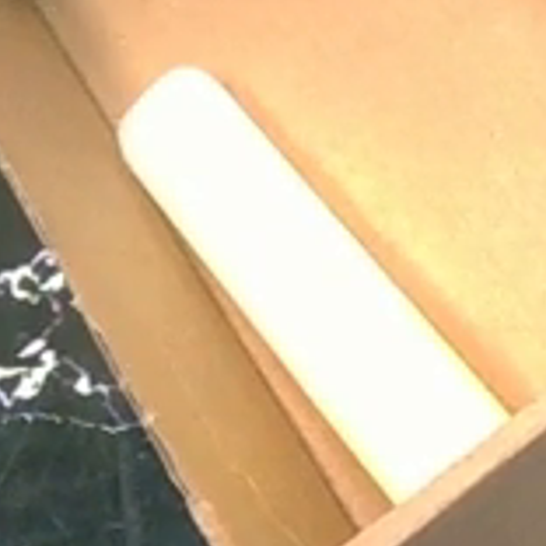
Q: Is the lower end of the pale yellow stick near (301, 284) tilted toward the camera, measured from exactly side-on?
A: yes
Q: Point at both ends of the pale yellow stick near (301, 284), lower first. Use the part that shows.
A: (453, 464) and (140, 93)
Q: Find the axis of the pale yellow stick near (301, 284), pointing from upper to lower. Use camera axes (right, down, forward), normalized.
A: (0.50, 0.61, -0.61)
